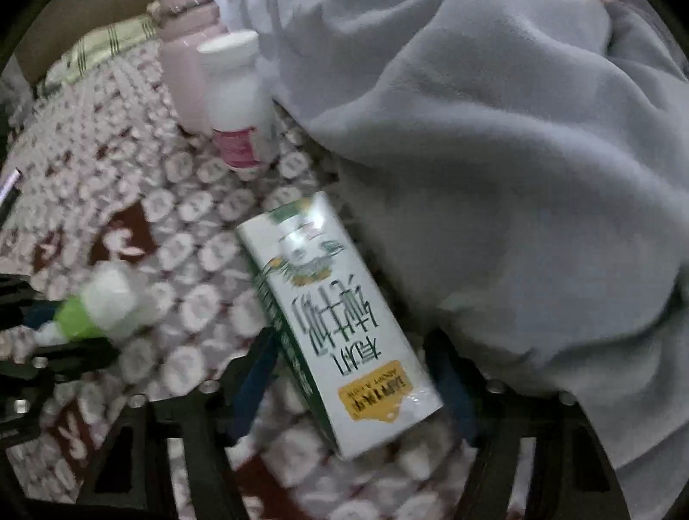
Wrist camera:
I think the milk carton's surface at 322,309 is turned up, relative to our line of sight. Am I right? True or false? True.
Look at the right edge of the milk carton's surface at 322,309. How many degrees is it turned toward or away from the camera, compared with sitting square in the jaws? Toward by 2 degrees.
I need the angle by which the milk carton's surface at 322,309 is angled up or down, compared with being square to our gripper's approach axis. Up by 44 degrees.
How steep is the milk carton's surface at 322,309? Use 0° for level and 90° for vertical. 4 degrees.
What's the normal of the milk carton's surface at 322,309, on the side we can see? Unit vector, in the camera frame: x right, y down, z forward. (-0.04, -0.50, -0.86)
